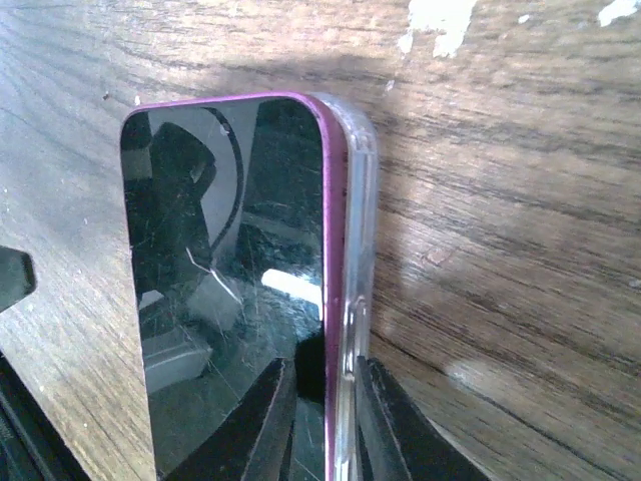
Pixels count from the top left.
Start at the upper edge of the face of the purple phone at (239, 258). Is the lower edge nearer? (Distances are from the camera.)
nope

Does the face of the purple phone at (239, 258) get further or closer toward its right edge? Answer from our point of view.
closer

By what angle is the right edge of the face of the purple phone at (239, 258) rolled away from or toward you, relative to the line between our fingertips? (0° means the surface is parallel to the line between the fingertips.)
33° toward

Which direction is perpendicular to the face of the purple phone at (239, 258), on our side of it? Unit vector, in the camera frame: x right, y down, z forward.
[-0.55, 0.16, -0.82]

